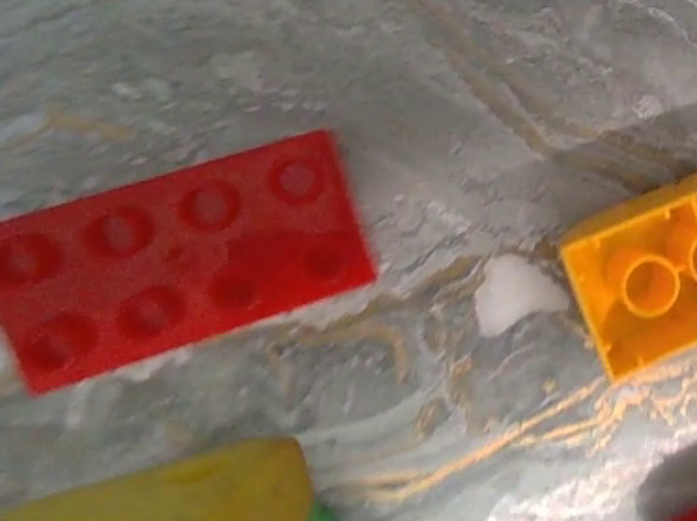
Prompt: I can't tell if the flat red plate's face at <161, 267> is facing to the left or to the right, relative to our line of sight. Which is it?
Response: Left.

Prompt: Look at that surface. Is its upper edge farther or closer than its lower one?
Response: Closer.

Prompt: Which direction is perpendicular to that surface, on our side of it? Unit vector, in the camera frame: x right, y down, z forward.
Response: (-0.08, 0.19, -0.98)

